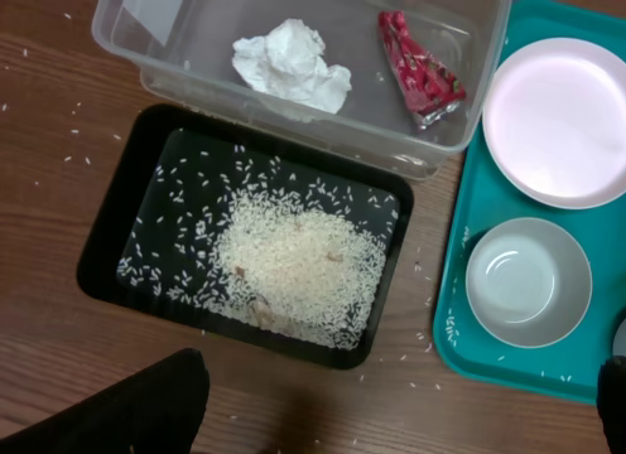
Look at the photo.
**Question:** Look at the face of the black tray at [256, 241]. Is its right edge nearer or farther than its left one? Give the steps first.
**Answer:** Normal (right, down, forward): (-0.14, -0.11, -0.98)
Result: Nearer.

